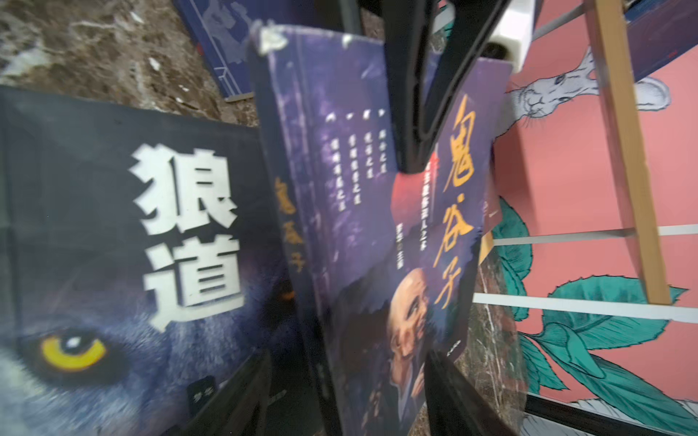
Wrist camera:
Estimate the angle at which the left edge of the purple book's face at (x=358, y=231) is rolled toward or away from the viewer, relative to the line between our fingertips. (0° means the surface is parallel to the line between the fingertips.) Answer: 42 degrees toward
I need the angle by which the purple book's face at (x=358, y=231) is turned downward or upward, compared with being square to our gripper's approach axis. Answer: 10 degrees up
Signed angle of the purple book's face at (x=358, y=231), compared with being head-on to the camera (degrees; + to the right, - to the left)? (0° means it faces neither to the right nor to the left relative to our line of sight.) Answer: 47
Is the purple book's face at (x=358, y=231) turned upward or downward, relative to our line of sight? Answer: down
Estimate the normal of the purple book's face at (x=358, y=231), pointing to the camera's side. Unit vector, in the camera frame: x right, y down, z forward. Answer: (0.69, 0.19, -0.70)
